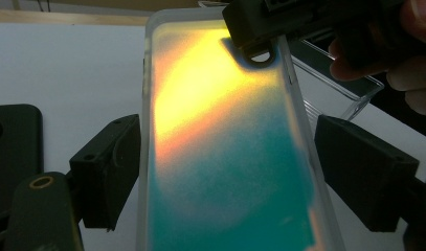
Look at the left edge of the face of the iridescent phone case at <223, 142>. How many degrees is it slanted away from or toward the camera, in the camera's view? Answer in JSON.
{"direction": "toward", "degrees": 3}
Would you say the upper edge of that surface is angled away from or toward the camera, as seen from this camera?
away
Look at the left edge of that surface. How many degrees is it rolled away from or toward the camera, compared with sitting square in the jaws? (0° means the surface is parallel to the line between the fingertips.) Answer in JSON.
{"direction": "away", "degrees": 2}
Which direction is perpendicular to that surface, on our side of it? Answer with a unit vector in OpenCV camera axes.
(0.01, -0.36, -0.93)
